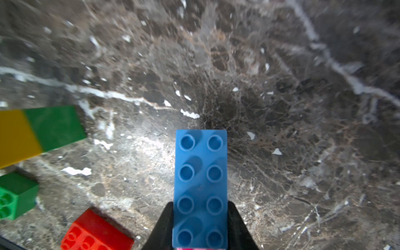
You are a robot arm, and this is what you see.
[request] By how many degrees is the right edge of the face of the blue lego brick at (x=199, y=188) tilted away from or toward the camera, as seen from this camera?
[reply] Toward by 3 deg.
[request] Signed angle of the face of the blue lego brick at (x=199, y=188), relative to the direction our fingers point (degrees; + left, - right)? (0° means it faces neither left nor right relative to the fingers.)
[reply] 3
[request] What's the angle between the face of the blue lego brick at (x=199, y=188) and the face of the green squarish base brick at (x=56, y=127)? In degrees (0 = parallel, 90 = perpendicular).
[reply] 83 deg.
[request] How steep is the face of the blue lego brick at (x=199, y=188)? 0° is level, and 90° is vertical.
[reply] 19 deg.
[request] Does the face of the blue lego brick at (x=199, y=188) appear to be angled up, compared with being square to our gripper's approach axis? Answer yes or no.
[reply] Yes.
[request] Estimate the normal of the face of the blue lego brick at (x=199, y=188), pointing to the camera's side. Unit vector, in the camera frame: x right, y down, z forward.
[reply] [-0.04, -0.14, -0.99]
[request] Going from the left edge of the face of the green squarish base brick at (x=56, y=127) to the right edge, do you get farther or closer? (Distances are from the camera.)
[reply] Farther.
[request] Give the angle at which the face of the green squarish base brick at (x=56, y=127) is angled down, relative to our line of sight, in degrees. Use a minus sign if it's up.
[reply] -18
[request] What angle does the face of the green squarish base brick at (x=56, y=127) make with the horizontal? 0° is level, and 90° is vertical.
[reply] 89 deg.
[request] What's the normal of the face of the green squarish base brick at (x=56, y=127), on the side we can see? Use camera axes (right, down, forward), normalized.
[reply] [0.96, -0.25, -0.13]
